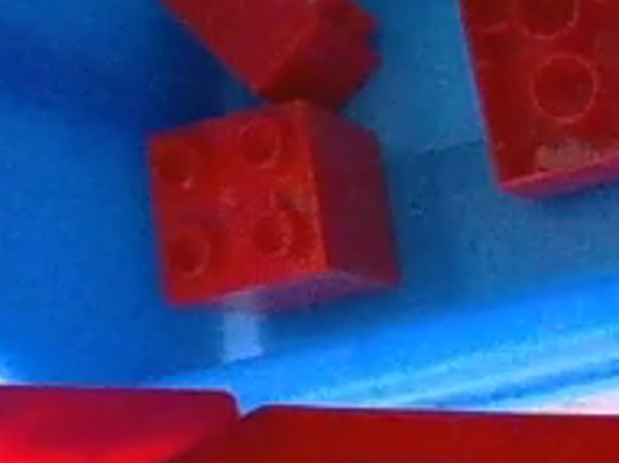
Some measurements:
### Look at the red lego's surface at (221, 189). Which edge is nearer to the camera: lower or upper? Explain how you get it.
Normal (right, down, forward): [-0.36, -0.11, -0.92]
Result: Lower

